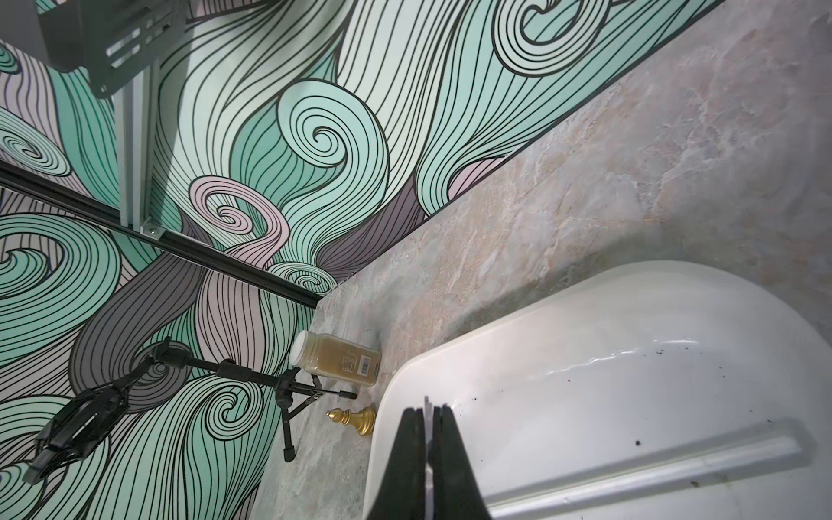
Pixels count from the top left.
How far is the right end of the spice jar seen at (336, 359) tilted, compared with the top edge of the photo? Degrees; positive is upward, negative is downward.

-15

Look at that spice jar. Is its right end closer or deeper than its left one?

Deeper.

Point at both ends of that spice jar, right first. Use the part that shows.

(378, 370) and (291, 346)

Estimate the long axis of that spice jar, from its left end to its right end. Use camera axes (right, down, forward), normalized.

[0.86, 0.36, 0.35]

